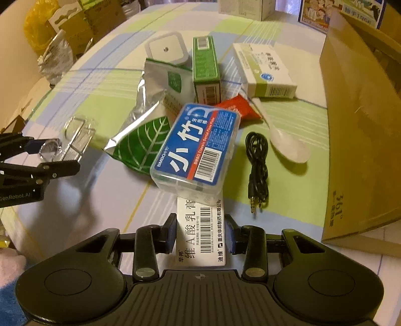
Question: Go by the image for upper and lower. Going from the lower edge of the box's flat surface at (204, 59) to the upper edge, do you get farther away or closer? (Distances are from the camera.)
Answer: farther away

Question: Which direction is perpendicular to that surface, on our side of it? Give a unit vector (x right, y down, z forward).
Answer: (-0.14, -0.42, -0.90)

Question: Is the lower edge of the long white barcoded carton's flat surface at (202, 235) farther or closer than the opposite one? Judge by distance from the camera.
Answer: closer

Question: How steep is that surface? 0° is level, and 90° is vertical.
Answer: 6°

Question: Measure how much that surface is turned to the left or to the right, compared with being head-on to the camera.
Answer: left by 3°

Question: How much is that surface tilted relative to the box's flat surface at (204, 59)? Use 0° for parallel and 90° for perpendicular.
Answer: 8°

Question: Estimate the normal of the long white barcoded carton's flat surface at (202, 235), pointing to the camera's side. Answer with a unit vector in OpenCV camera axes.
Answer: (-0.06, -0.53, -0.85)

